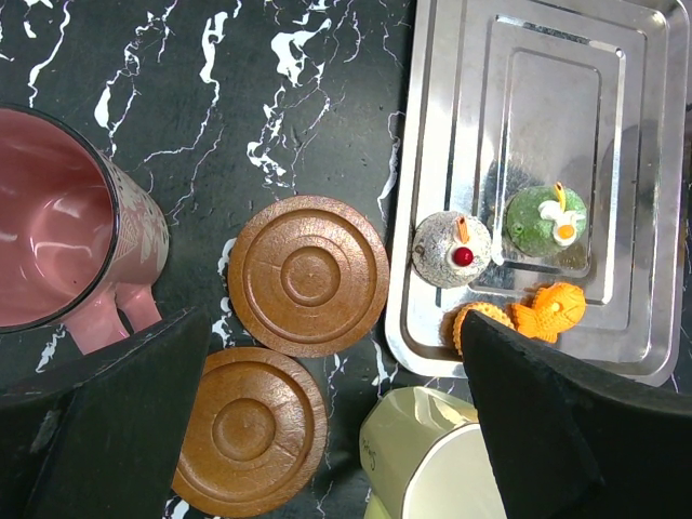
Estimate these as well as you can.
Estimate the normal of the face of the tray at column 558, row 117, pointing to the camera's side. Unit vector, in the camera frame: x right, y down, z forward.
(0.23, -0.05, -0.97)

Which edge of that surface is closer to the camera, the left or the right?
left

